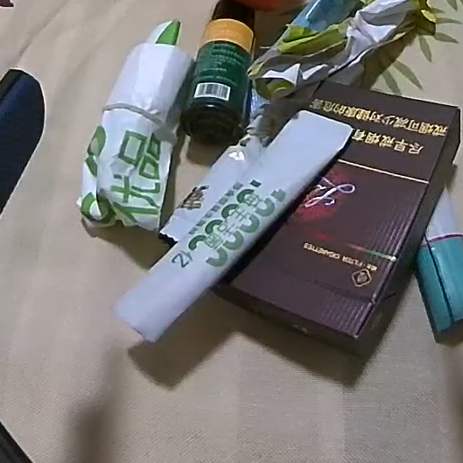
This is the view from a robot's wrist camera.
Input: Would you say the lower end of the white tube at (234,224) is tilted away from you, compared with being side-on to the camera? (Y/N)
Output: N
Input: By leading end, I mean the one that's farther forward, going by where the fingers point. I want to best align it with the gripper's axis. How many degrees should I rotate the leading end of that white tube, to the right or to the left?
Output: Turn it left by 39 degrees
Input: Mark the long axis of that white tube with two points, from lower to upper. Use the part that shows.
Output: (129,328) and (333,112)
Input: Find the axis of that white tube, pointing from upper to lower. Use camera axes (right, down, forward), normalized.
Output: (-0.63, 0.72, -0.30)
